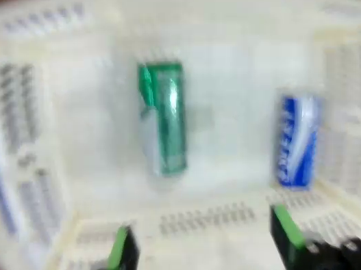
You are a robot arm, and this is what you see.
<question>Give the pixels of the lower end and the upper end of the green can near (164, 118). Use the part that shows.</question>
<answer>(167, 175) and (162, 61)</answer>
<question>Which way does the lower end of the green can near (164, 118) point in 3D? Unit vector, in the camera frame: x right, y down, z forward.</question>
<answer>(0.03, 0.96, 0.26)</answer>
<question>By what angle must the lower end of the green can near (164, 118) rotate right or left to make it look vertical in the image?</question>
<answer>turn it 3 degrees left</answer>
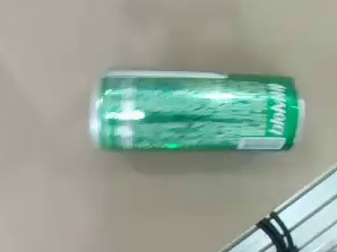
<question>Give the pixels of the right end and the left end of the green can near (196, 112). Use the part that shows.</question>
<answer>(303, 117) and (89, 110)</answer>
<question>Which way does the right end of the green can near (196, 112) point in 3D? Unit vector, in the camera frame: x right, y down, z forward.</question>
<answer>(1.00, 0.02, 0.07)</answer>
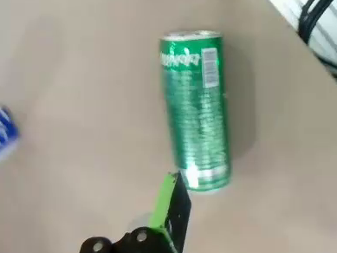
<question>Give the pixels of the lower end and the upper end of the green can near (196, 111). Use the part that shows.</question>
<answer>(206, 190) and (189, 31)</answer>
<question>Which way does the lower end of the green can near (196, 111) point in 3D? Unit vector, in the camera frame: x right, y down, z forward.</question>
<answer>(0.13, 0.94, 0.32)</answer>
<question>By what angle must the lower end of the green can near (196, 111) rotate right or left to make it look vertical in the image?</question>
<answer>turn it 6 degrees left</answer>
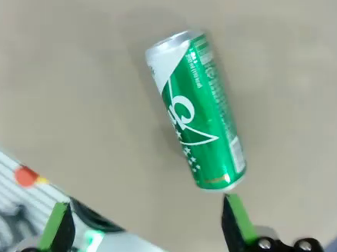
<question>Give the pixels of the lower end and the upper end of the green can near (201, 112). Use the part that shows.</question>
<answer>(225, 191) and (174, 34)</answer>
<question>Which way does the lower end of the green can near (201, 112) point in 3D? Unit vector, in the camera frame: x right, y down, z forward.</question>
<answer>(0.33, 0.89, 0.32)</answer>
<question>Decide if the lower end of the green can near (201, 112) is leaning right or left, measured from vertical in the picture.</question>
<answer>right</answer>
